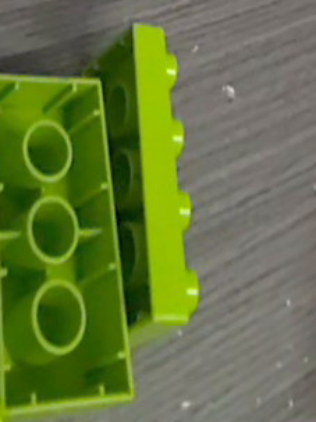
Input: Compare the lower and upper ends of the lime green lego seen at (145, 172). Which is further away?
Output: Upper.
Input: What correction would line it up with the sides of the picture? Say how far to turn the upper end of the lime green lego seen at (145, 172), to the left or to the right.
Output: Turn it 6° right.
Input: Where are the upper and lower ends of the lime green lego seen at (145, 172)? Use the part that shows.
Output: (129, 26) and (164, 338)
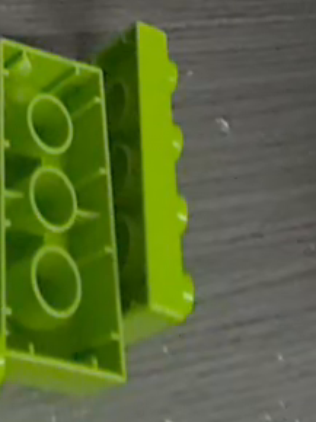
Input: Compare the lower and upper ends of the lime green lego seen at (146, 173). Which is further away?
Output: Upper.
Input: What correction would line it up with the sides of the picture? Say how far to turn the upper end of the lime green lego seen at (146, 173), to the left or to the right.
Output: Turn it 4° right.
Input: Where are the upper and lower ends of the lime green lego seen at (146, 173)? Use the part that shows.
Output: (134, 23) and (159, 344)
